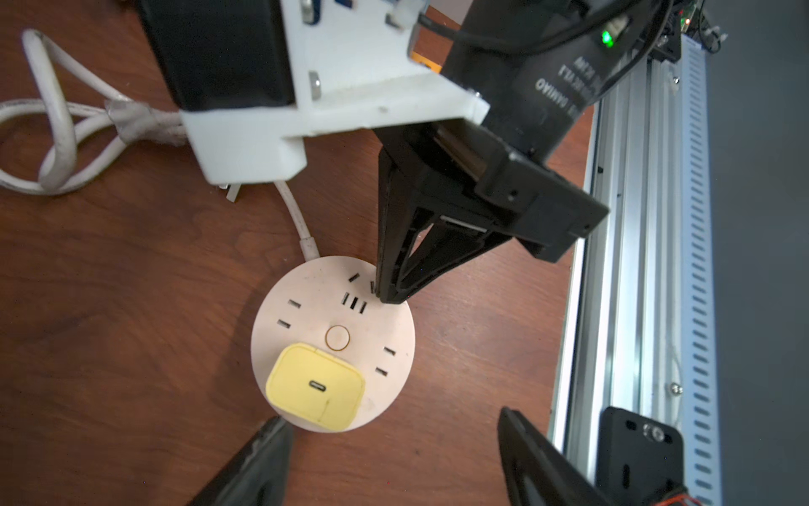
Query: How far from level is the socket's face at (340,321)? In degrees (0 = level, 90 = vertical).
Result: 3°.
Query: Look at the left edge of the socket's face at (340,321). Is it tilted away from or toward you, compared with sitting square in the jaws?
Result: Toward.
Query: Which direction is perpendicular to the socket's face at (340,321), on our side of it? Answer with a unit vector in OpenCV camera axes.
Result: x=0.26, y=-0.27, z=-0.93
